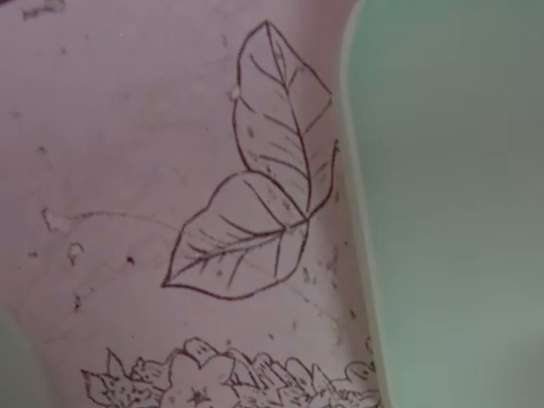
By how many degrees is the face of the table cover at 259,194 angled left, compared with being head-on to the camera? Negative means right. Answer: -12
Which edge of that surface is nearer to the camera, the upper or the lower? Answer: lower
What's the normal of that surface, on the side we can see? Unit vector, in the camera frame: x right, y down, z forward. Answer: [0.21, -0.30, -0.93]
